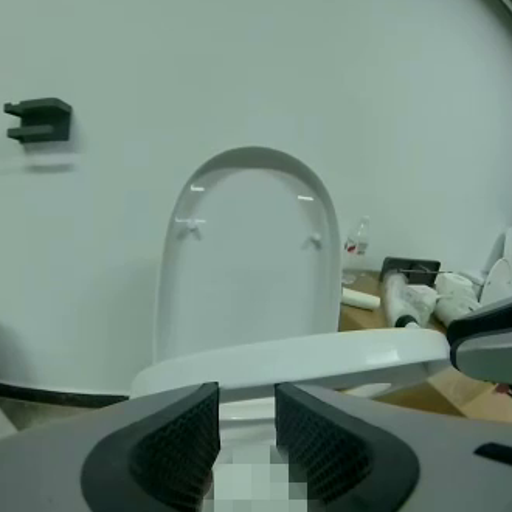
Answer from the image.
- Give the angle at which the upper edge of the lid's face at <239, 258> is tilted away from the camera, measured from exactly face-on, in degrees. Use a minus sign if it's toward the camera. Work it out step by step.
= Normal (right, down, forward): (0.21, 0.09, -0.97)
Result: -6
